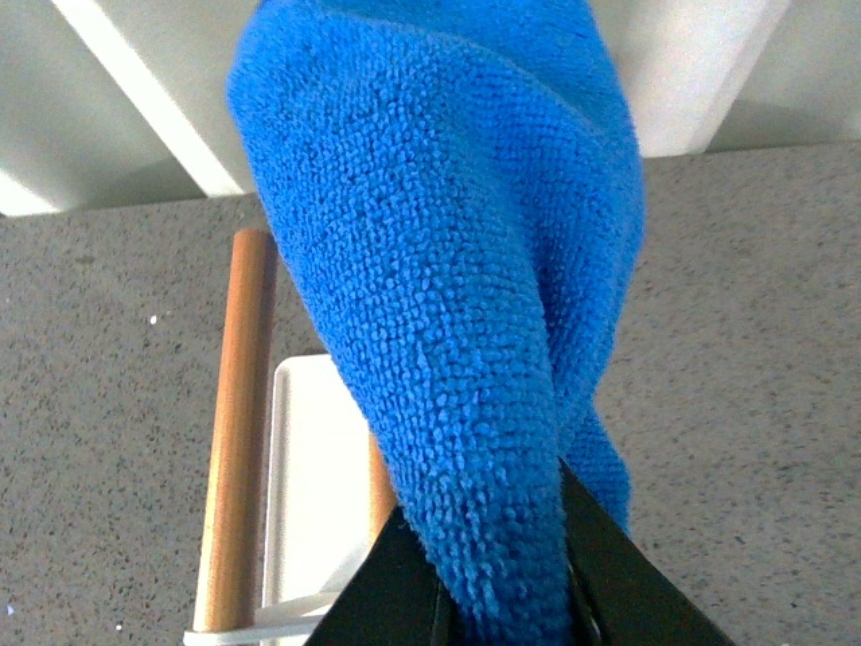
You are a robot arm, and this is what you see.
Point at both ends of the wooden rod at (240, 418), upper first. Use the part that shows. (256, 230) and (222, 630)
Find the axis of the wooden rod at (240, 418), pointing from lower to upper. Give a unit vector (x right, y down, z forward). x=-0.06, y=-0.90, z=0.44
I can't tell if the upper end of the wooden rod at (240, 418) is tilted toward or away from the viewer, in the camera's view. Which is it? Away
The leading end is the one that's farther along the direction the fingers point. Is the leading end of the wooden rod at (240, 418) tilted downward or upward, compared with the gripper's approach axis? Up
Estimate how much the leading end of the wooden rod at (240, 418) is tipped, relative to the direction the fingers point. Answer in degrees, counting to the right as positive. -5
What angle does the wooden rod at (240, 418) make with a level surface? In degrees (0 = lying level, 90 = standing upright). 0 deg
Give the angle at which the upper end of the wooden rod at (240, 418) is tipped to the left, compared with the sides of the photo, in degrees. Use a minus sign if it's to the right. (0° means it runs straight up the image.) -5
